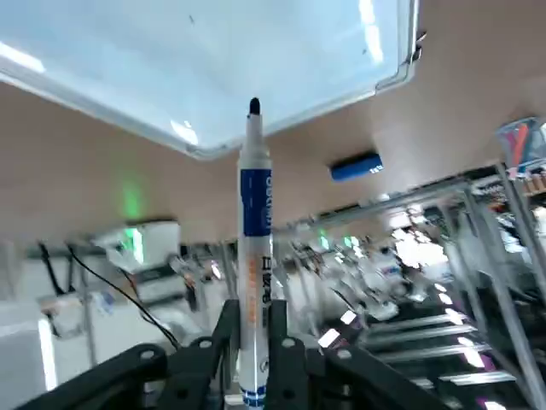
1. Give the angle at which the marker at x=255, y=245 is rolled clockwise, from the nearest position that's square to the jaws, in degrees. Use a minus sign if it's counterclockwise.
1
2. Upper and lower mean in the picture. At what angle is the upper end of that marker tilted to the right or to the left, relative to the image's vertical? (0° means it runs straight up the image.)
0 degrees
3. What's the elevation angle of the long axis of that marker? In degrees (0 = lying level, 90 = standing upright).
71 degrees
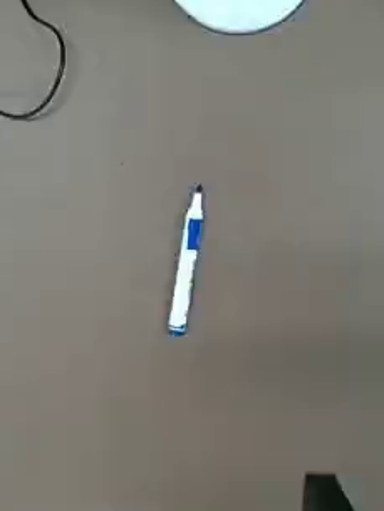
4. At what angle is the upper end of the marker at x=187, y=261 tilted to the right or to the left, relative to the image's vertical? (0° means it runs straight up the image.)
9 degrees right
